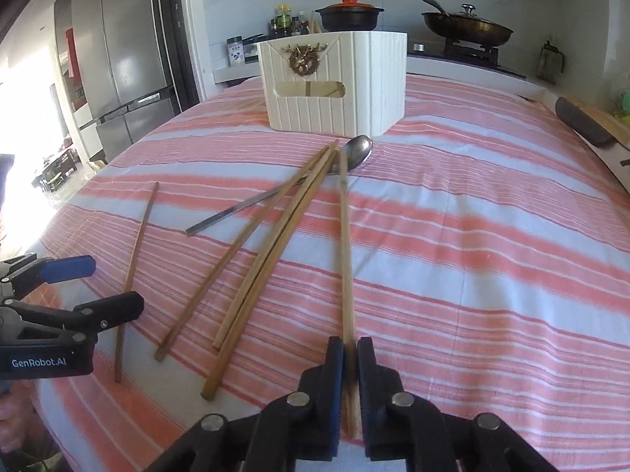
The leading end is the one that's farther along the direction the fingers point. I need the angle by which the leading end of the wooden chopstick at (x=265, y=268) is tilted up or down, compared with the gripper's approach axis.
Up by 36°

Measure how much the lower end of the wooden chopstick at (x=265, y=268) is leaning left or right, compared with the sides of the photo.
Left by 27°

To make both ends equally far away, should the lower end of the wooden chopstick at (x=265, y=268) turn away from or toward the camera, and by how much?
Turn it away from the camera by 43°

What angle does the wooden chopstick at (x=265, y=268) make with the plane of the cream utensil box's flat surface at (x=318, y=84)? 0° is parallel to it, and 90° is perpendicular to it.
76°

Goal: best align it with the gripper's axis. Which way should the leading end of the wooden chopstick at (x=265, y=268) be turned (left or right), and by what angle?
Turn it left by 15°

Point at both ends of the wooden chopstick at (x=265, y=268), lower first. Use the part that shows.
(x=207, y=399) and (x=336, y=143)

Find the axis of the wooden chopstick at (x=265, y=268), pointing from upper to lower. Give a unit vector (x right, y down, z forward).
[-0.30, 0.68, -0.67]

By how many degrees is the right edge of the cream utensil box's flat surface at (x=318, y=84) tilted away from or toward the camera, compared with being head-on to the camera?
Toward by 32°

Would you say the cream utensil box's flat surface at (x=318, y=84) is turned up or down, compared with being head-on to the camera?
Down

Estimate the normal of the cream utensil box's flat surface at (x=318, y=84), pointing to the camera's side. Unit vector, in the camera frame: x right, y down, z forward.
[-0.51, 0.63, -0.58]

